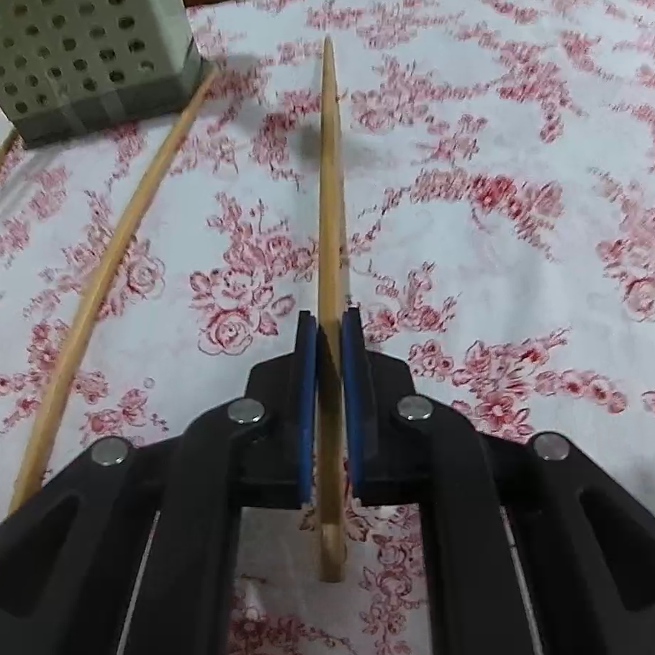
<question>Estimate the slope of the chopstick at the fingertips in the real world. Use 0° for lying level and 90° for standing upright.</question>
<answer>0°</answer>
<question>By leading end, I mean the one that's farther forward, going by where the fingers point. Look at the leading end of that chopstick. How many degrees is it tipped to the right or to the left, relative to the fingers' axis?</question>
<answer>0°</answer>
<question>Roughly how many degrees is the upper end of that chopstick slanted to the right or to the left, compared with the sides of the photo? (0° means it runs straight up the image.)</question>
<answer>0°</answer>
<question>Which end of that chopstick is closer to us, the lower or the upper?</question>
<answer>lower</answer>
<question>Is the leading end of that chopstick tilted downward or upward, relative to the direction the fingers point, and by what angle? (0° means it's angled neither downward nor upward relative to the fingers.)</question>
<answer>35° up</answer>
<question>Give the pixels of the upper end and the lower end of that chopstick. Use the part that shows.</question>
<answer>column 330, row 36 and column 329, row 581</answer>
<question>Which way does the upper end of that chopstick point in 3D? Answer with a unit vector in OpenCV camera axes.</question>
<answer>(0.00, -0.90, 0.43)</answer>
